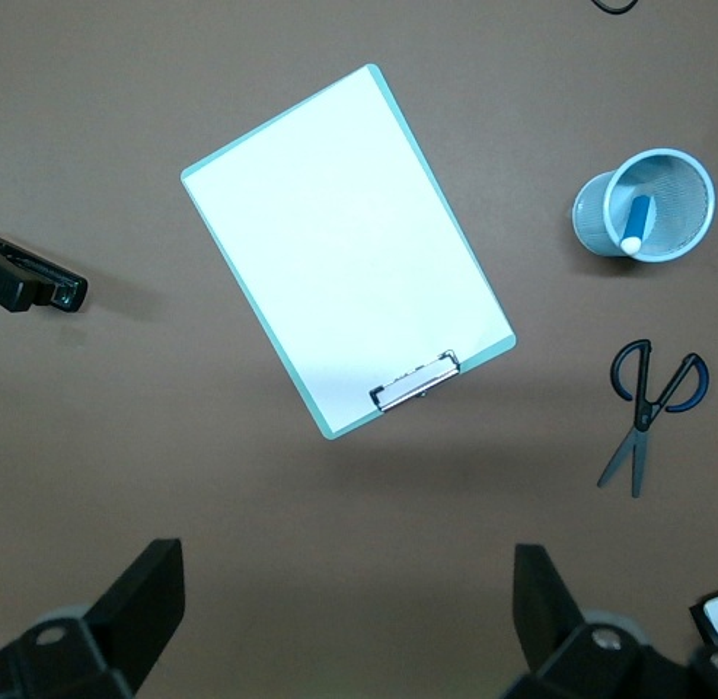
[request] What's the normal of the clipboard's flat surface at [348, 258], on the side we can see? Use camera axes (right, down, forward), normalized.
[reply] (-0.10, 0.13, -0.99)
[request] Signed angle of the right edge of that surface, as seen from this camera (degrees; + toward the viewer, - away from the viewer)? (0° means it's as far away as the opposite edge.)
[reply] 7
